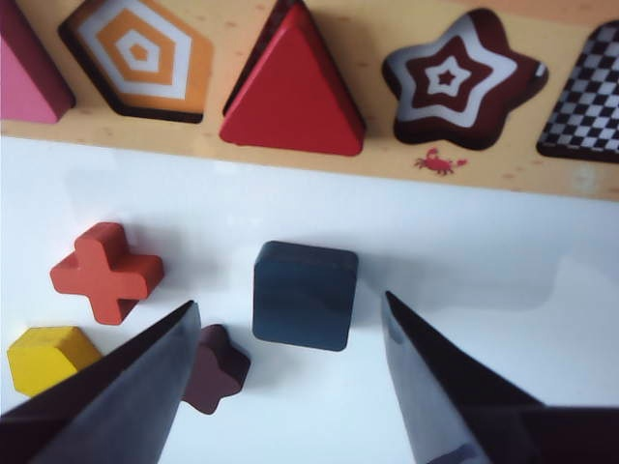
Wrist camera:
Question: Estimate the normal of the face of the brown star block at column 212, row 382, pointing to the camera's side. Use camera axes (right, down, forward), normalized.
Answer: (-0.09, 0.43, -0.90)

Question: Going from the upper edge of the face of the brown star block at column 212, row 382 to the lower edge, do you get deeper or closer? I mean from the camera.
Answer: deeper

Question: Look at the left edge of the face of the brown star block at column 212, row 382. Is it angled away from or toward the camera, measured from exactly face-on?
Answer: away

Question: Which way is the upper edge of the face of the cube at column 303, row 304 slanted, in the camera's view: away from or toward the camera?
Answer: toward

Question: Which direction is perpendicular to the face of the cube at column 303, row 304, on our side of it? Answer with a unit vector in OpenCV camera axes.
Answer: (-0.11, 0.42, -0.90)

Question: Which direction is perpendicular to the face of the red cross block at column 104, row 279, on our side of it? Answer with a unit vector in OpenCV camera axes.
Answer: (-0.12, 0.44, -0.89)

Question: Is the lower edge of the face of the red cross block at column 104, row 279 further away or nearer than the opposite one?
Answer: further away

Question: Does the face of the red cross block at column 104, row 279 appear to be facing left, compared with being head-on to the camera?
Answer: yep

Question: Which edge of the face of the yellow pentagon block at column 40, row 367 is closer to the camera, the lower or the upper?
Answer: upper

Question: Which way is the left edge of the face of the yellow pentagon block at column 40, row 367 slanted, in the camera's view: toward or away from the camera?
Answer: away

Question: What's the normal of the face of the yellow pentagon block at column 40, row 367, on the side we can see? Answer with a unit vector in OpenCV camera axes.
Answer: (-0.09, 0.45, -0.89)

